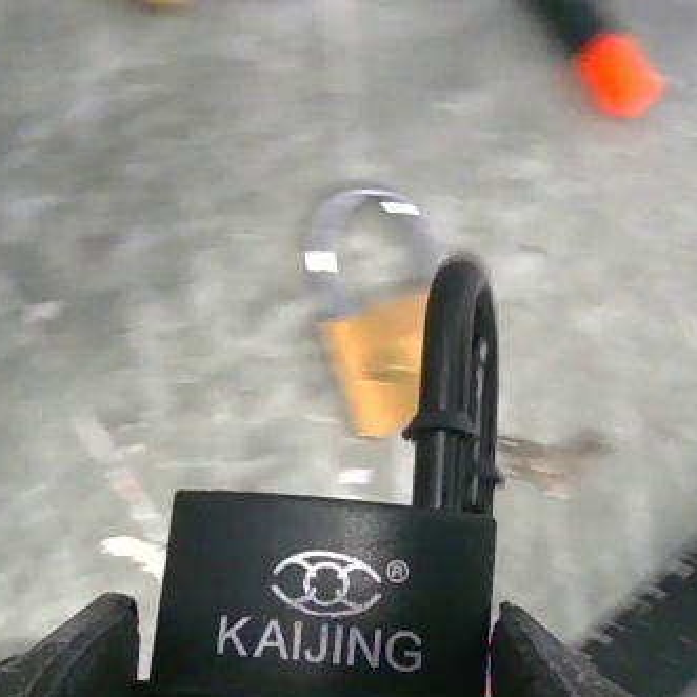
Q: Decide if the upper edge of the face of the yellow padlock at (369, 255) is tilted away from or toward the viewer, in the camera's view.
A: away
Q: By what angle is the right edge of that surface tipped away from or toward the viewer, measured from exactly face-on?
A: 26° away
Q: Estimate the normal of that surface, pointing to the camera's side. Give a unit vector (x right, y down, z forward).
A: (0.40, -0.13, -0.91)
